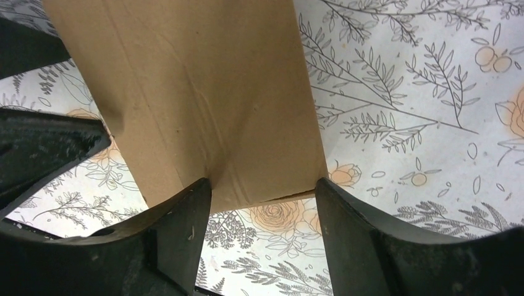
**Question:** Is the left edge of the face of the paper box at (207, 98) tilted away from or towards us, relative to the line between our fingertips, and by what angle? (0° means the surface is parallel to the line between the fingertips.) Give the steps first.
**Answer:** Normal (right, down, forward): [0.00, 0.37, -0.93]
Line between the fingertips: [1.00, -0.01, -0.02]
Result: Towards us by 1°.

